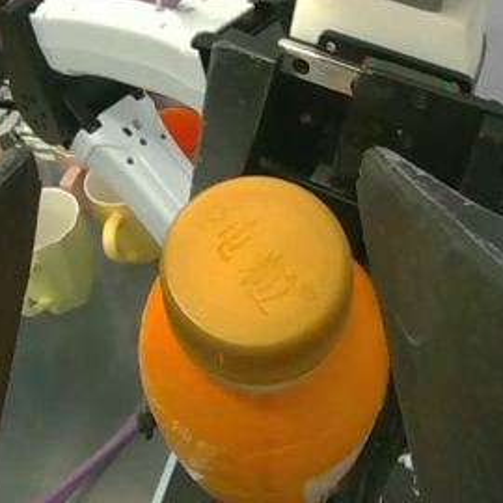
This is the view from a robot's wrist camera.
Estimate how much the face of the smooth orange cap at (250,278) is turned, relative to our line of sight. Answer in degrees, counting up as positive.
20
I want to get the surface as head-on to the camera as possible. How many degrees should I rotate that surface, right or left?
turn it right by 3°
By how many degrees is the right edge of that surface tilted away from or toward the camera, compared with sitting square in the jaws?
toward by 6°
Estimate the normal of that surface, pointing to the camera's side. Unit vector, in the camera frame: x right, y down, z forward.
(-0.05, -0.38, -0.92)
